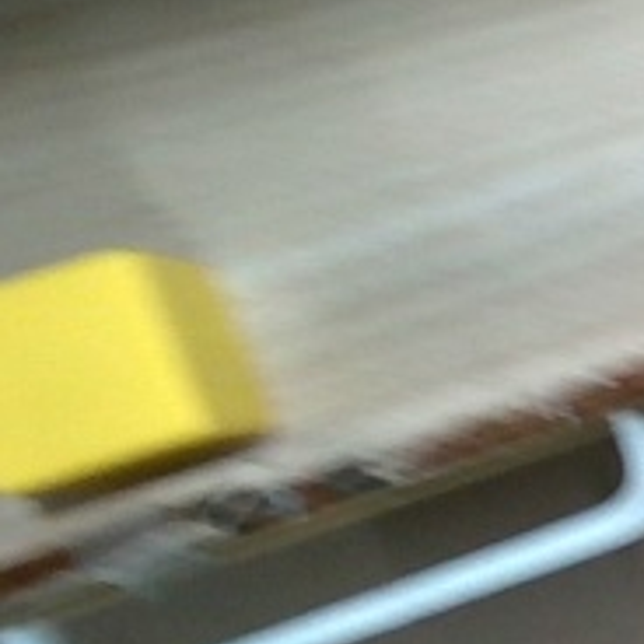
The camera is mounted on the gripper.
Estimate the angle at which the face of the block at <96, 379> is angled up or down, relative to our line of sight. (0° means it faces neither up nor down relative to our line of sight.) up by 7°
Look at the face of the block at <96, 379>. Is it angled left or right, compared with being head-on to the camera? left
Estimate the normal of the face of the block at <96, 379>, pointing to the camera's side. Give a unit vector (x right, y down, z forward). (-0.26, -0.16, -0.95)
